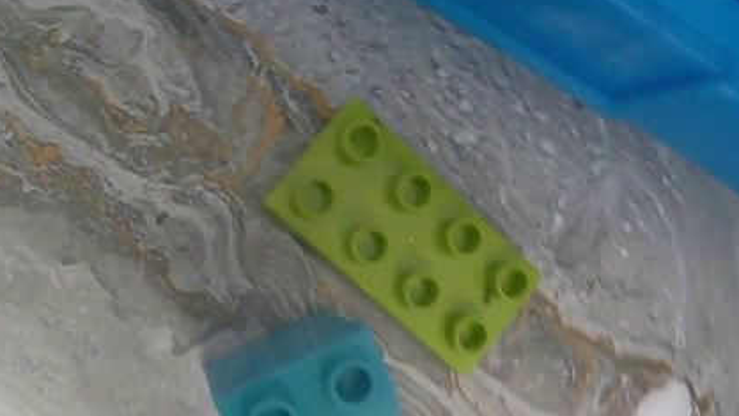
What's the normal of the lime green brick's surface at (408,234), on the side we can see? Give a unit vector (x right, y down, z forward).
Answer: [0.25, -0.02, -0.97]
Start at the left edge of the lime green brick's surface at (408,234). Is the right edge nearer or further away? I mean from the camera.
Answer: Further away.
